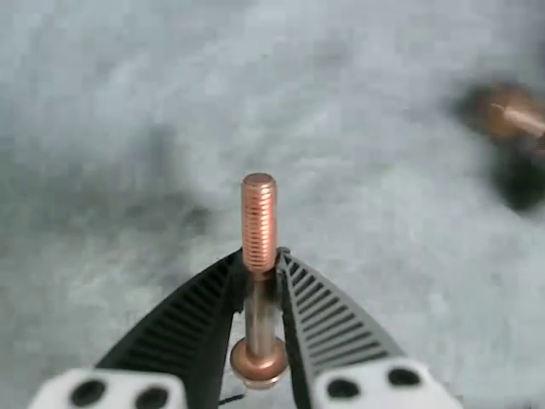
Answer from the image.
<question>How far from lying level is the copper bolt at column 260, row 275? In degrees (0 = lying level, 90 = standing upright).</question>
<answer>10 degrees</answer>
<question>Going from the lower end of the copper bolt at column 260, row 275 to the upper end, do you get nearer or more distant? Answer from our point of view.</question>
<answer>nearer</answer>
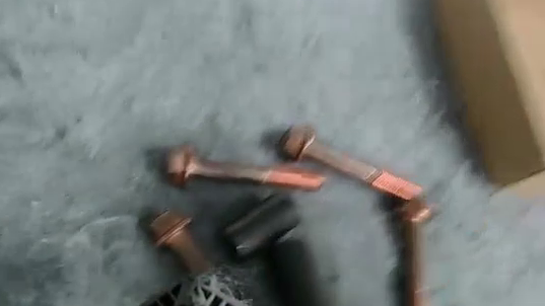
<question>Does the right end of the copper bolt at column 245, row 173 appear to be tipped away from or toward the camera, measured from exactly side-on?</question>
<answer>away</answer>
